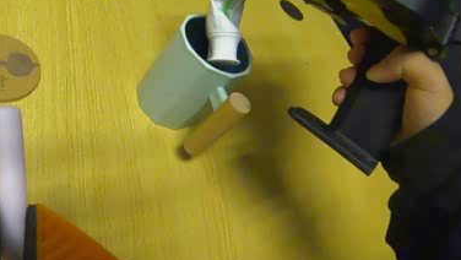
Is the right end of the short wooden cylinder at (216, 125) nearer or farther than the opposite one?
Nearer
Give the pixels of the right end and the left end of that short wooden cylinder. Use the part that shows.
(246, 97) and (184, 151)
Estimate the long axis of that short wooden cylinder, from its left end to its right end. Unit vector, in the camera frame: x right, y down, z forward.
(0.55, -0.48, -0.69)
